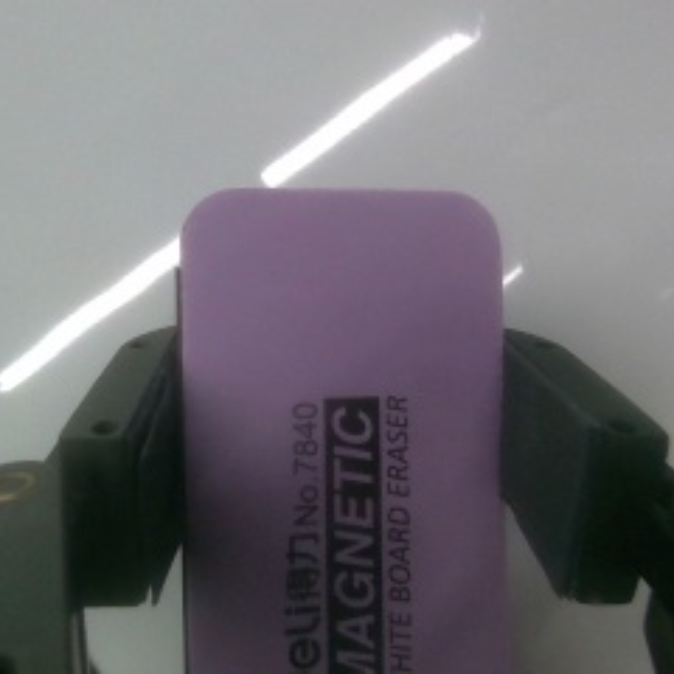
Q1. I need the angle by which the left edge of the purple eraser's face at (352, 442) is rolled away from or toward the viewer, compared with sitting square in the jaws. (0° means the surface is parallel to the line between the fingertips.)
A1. toward the viewer by 3°

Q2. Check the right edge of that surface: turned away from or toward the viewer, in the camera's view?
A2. away from the viewer

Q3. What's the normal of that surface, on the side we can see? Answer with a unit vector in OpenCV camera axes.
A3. [0.14, -0.09, -0.99]

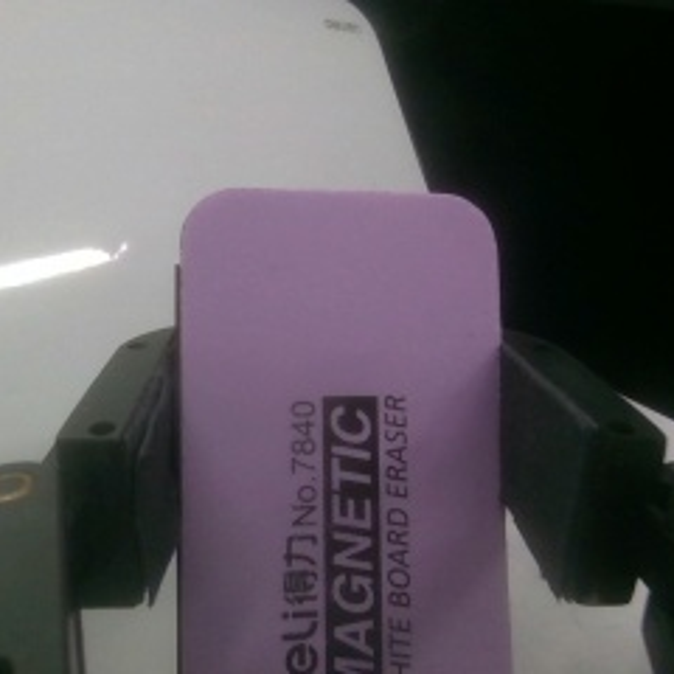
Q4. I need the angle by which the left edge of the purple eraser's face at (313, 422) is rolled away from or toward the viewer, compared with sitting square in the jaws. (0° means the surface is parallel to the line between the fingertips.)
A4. toward the viewer by 3°

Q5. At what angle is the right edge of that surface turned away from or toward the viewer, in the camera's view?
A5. away from the viewer by 6°

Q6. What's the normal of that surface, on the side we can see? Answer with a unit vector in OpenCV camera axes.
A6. [0.14, -0.21, -0.97]

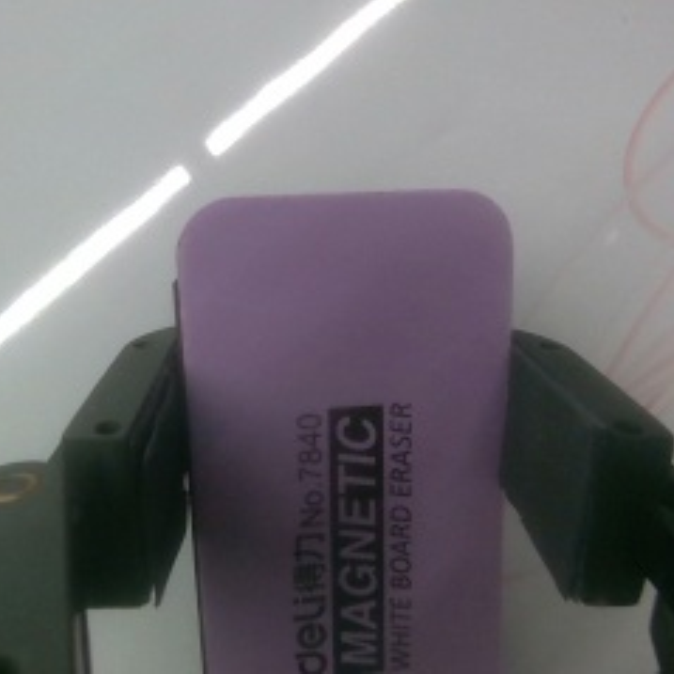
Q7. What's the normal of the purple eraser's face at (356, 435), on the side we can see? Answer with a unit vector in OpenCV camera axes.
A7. [0.13, 0.05, -0.99]

